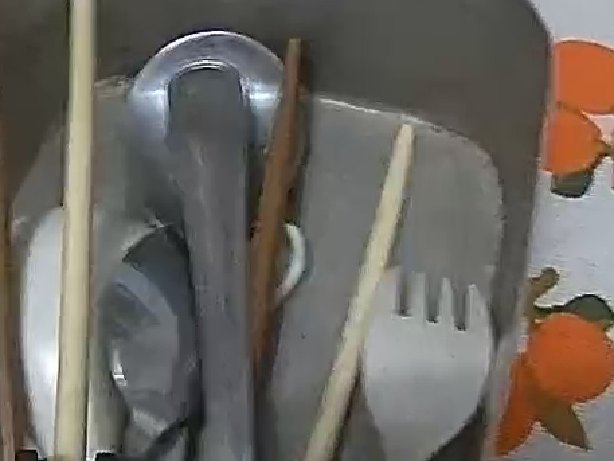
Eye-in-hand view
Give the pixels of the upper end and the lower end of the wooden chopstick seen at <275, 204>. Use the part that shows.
<296, 36> and <248, 371>
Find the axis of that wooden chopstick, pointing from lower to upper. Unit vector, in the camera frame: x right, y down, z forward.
x=0.12, y=-0.91, z=0.40
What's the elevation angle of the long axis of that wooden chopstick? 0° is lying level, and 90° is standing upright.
6 degrees
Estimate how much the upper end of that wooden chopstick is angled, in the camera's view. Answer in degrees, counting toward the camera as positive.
-26
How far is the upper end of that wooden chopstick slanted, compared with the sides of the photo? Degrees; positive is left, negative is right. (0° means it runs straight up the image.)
-8
